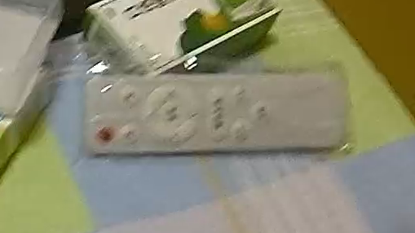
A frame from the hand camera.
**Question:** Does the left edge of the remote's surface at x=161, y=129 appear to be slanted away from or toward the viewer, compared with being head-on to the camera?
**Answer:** toward the viewer

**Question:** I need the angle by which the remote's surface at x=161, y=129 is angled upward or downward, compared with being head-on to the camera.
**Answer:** downward by 11°

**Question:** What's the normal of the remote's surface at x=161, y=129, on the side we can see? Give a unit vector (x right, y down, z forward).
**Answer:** x=0.29, y=0.17, z=-0.94

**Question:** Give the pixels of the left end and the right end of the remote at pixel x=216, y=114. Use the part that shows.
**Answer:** x=84, y=117 and x=348, y=111

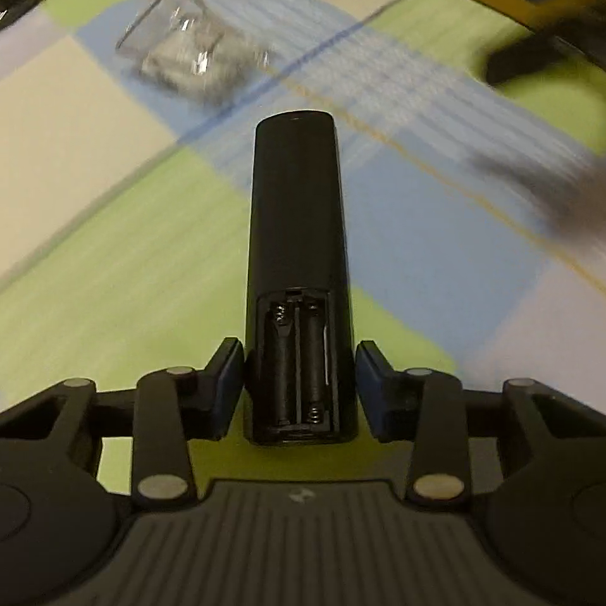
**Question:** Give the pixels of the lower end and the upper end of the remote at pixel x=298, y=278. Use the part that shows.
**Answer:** x=300, y=444 and x=296, y=110

